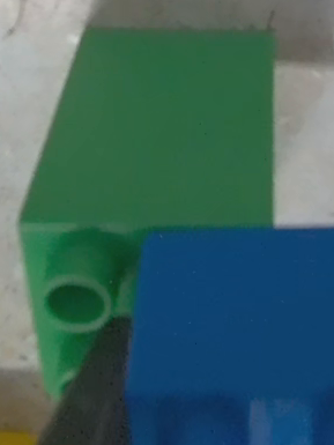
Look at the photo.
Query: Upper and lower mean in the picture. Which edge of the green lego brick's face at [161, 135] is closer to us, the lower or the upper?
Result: lower
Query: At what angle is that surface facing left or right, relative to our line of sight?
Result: 2° left
